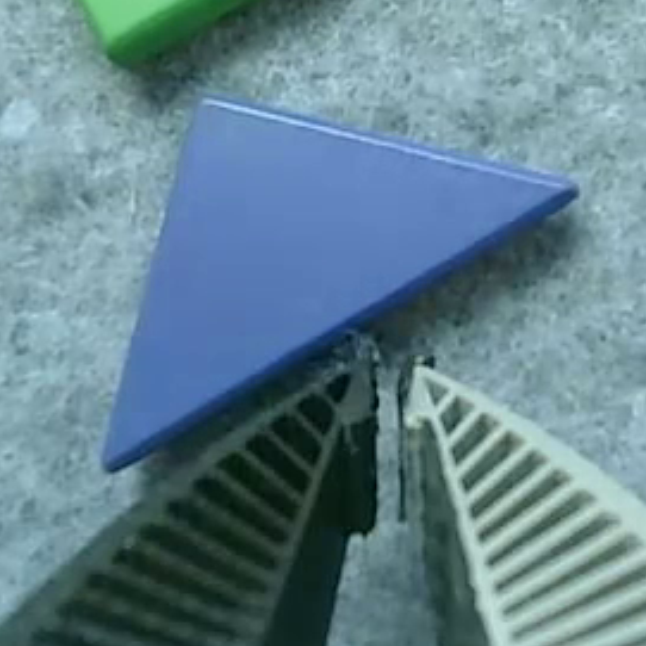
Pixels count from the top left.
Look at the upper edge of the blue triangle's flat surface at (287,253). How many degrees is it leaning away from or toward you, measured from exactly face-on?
5° away
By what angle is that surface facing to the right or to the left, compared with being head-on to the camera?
13° left
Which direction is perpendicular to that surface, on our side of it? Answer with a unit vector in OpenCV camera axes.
(-0.19, -0.01, -0.98)
